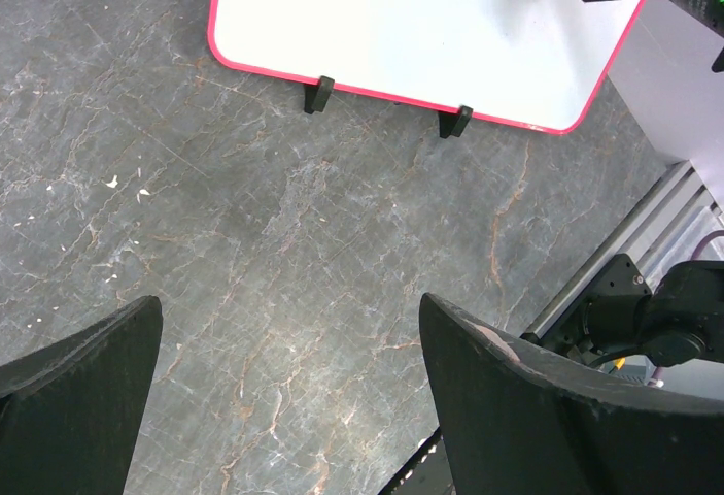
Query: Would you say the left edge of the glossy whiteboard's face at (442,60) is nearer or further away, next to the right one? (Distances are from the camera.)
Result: nearer
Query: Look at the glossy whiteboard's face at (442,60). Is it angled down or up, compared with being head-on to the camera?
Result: down
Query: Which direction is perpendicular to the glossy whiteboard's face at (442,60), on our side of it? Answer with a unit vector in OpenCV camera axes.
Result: [0.37, 0.51, -0.78]
